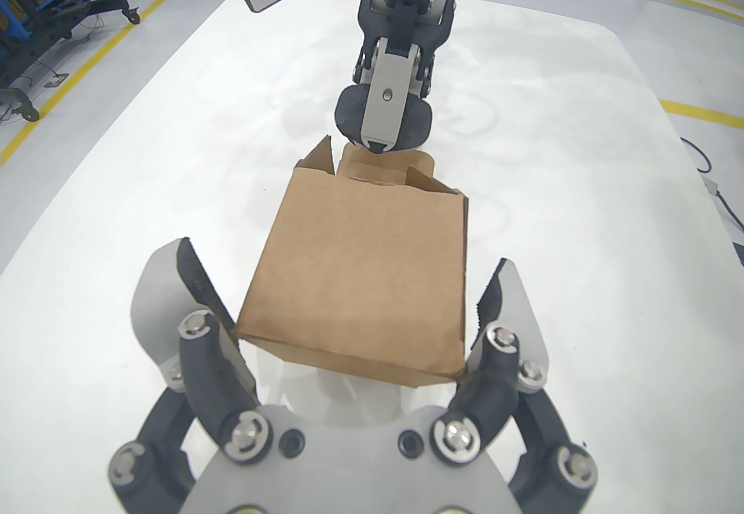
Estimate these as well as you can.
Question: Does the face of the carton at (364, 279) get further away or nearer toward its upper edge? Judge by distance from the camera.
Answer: further away

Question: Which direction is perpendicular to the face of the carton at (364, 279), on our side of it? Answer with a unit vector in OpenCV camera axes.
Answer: [0.09, -0.41, -0.91]

